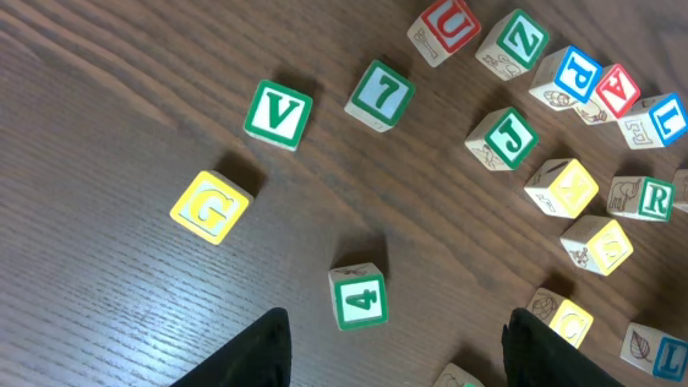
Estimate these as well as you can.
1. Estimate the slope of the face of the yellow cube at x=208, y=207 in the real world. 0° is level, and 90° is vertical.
1 deg.
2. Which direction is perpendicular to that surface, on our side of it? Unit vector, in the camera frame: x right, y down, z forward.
x=0.14, y=0.03, z=-0.99
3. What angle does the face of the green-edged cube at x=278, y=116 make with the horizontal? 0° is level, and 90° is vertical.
1 deg.
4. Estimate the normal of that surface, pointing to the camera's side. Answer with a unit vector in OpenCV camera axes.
x=0.13, y=0.03, z=-0.99
